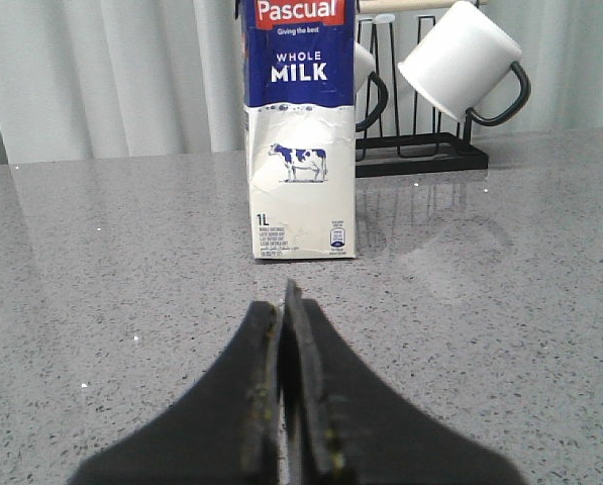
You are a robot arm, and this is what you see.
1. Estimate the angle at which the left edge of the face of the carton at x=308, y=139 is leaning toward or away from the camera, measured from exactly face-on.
3° away
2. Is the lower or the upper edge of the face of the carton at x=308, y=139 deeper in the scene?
lower
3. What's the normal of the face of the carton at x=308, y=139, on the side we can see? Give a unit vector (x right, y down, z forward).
(-0.06, 0.37, -0.93)
